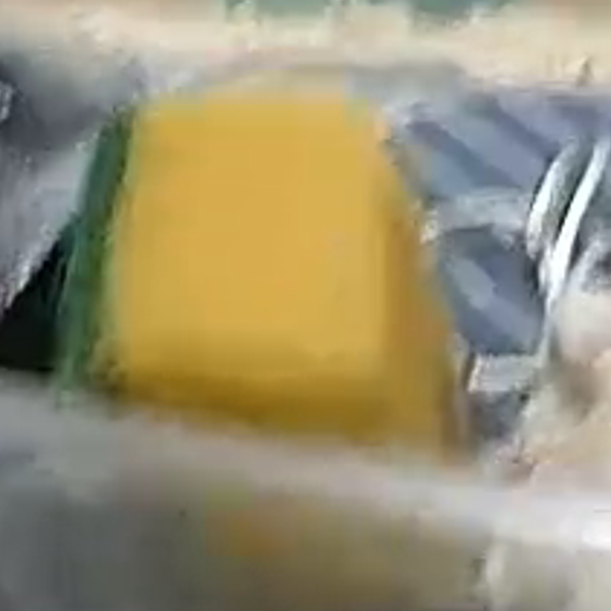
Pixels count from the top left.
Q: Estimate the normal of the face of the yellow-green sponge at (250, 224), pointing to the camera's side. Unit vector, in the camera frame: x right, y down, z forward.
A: (-0.17, -0.61, -0.77)
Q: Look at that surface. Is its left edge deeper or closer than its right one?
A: Deeper
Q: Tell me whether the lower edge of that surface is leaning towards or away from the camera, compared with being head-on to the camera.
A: Towards the camera
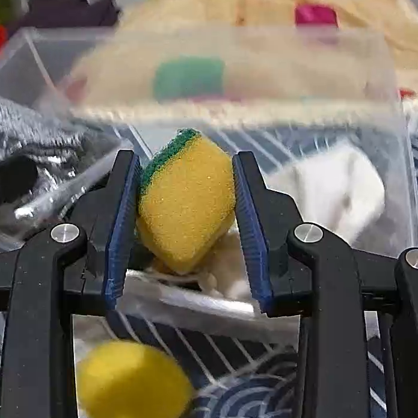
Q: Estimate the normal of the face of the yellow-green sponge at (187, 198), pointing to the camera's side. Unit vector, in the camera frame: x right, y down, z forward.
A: (0.21, -0.21, -0.96)
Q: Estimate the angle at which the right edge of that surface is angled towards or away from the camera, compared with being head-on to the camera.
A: 9° away from the camera
